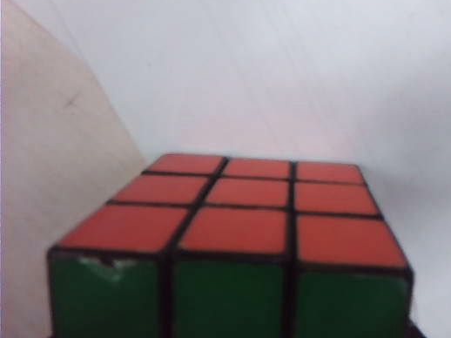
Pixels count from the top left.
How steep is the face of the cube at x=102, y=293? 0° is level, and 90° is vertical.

2°

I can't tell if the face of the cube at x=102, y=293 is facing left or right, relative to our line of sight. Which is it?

left

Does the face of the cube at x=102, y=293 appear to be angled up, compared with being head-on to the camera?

no

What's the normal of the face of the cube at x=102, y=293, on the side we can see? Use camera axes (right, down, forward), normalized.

x=-0.16, y=0.33, z=-0.93

